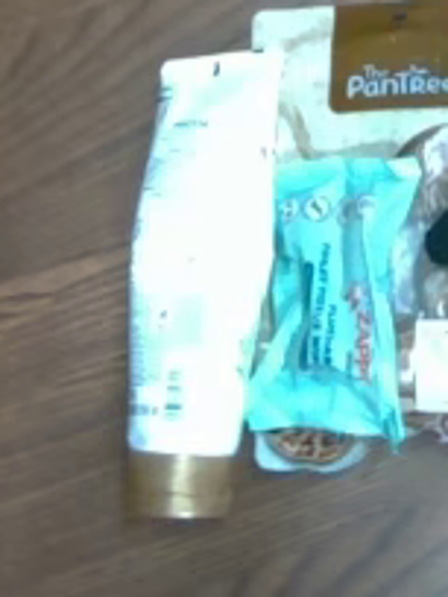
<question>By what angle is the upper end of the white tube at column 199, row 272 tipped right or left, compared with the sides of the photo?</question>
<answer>6° right</answer>
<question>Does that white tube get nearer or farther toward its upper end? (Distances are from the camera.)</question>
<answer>farther</answer>
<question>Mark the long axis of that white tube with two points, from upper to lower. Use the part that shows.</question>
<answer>column 221, row 48 and column 176, row 517</answer>
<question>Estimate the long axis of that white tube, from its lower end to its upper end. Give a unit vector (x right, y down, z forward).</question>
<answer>[0.07, -0.99, 0.15]</answer>
